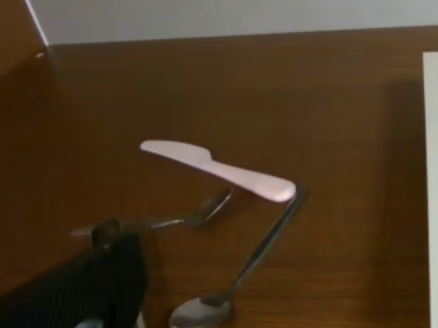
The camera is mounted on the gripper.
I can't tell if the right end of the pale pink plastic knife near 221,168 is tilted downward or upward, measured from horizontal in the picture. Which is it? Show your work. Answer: Ends: right 293,197; left 144,137
Result: Downward
